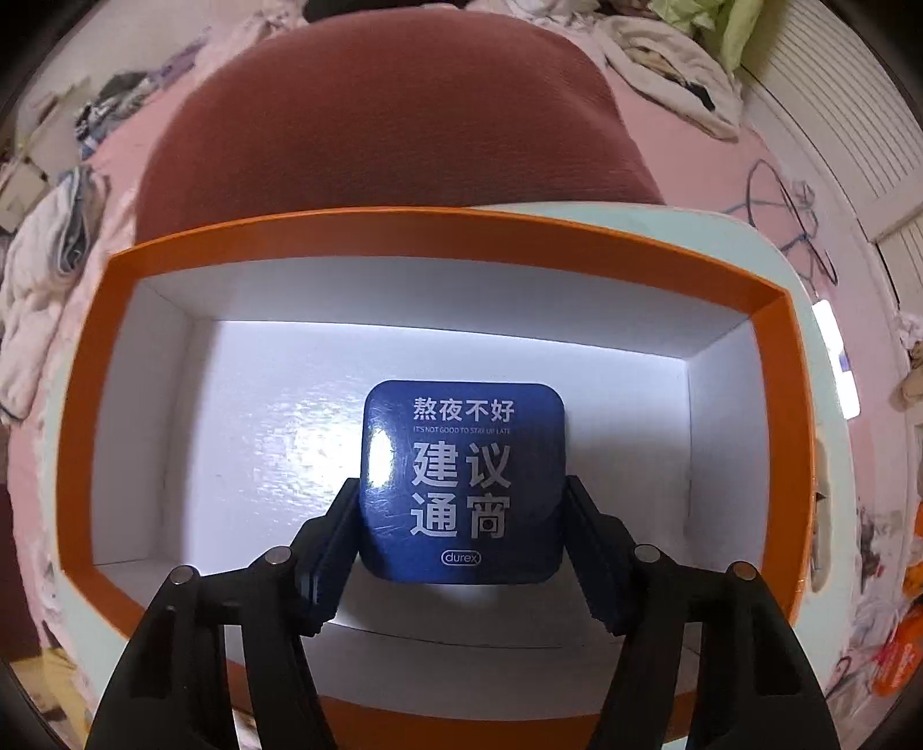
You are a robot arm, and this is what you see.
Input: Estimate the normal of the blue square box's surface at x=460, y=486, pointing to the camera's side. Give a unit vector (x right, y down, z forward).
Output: (-0.03, -0.23, -0.97)
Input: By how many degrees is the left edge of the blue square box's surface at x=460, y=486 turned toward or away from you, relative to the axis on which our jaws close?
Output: 3 deg away from me
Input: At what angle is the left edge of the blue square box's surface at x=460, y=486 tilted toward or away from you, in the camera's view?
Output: 2 deg away from me
